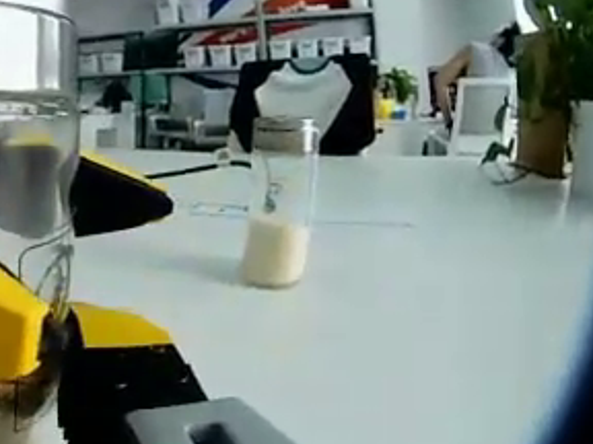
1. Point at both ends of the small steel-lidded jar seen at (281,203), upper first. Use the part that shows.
(286,117) and (267,287)
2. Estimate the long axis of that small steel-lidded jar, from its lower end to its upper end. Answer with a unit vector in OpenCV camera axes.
[0.11, -0.96, -0.25]
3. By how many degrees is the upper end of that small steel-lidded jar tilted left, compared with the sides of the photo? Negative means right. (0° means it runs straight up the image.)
-6
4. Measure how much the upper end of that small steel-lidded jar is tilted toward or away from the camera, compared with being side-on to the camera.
12° toward
